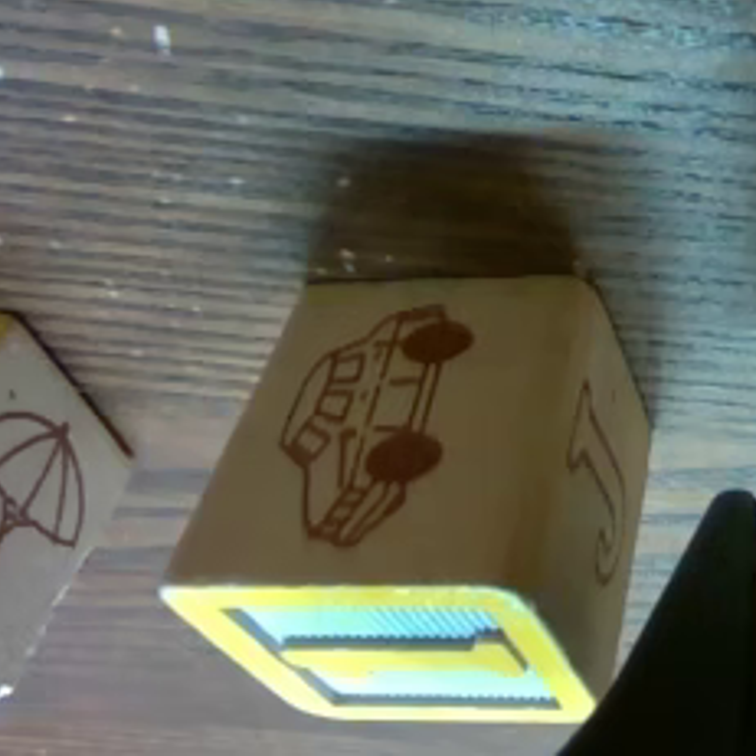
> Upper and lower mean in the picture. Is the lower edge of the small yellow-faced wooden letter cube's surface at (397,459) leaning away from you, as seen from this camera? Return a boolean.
False
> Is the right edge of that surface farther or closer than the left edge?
Closer
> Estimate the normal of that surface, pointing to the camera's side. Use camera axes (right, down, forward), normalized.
[-0.41, -0.51, -0.76]
